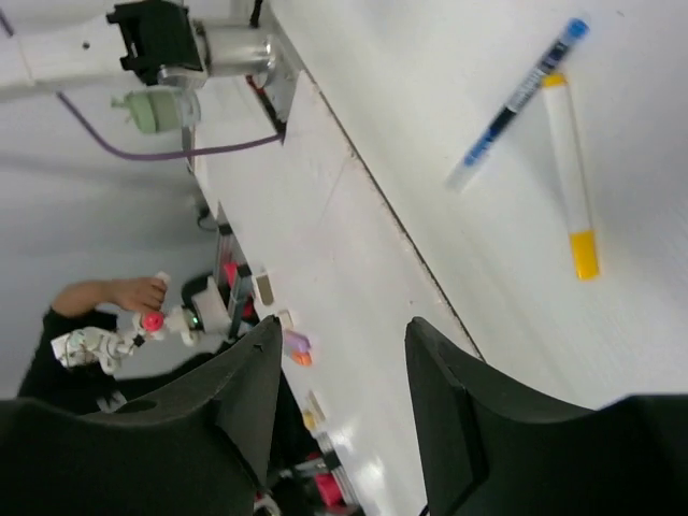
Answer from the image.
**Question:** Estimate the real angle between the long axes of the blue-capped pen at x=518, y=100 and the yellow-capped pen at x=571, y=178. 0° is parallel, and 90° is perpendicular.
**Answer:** 60°

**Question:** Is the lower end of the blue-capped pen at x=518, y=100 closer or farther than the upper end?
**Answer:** Farther

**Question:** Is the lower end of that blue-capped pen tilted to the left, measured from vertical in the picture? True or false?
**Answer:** True

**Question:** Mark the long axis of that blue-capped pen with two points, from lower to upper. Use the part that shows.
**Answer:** x=465, y=167 and x=581, y=20

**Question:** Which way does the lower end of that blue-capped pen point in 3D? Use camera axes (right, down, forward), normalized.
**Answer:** (-0.29, 0.49, 0.82)

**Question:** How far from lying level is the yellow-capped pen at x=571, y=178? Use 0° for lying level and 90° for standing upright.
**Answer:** 1°

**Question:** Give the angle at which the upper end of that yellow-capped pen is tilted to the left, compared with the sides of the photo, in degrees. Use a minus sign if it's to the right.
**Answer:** 10

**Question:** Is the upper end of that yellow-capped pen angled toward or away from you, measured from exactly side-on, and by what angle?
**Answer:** 3° toward me

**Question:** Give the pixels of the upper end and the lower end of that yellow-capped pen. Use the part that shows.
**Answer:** x=552, y=74 and x=589, y=279

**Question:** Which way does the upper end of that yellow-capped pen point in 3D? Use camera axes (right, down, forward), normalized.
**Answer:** (-0.24, -0.96, -0.11)

